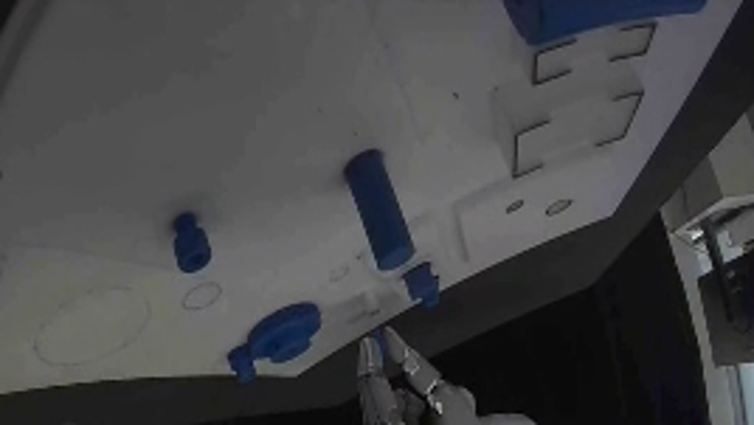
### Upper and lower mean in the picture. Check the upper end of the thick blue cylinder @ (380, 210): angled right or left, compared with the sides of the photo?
Left.

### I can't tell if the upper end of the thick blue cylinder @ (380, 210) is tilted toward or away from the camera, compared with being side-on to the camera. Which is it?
Away.

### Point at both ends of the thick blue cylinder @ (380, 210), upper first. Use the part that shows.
(359, 154) and (399, 266)

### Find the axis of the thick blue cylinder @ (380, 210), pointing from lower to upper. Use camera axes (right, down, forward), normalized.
[-0.35, -0.83, 0.43]

